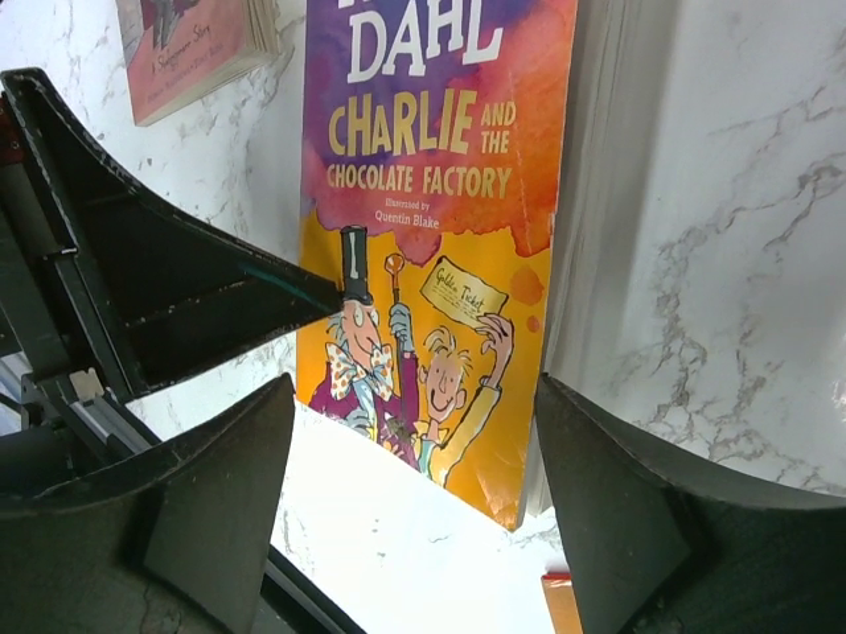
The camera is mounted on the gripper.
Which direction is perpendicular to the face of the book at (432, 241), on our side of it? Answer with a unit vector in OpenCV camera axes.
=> [-0.70, 0.11, -0.71]
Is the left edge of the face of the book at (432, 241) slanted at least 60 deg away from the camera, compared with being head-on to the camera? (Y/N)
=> N
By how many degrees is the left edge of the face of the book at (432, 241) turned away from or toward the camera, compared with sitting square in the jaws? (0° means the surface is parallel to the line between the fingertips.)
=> away from the camera by 45 deg
